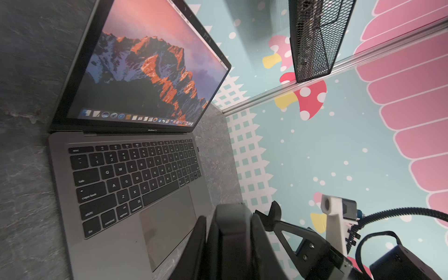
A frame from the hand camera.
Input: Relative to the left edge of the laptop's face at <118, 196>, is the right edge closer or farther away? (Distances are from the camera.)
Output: Farther away
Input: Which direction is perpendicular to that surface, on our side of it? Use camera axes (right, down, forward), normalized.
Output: (0.90, -0.26, -0.34)
